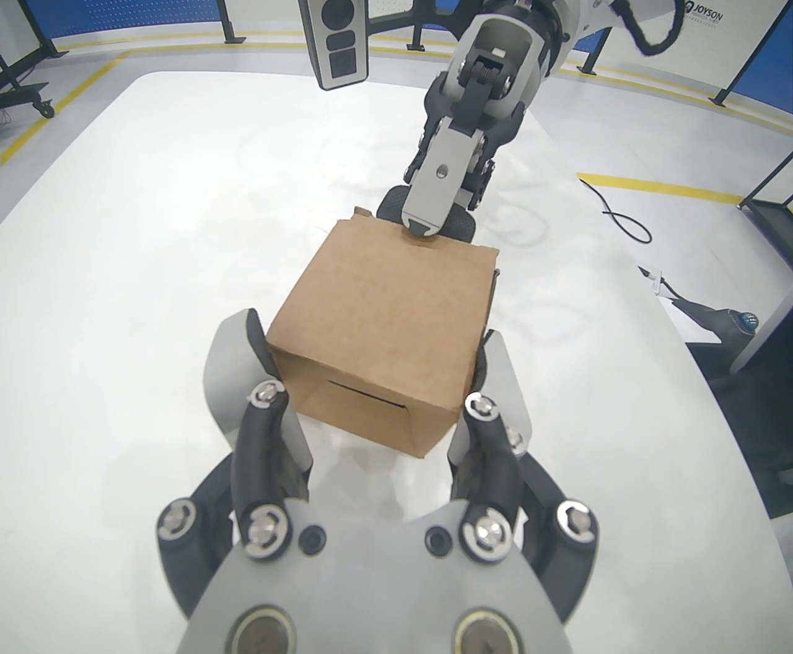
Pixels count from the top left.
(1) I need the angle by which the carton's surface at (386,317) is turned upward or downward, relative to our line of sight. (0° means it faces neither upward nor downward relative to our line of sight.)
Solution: 37° upward
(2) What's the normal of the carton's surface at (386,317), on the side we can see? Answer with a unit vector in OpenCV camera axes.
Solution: x=0.13, y=-0.57, z=-0.81
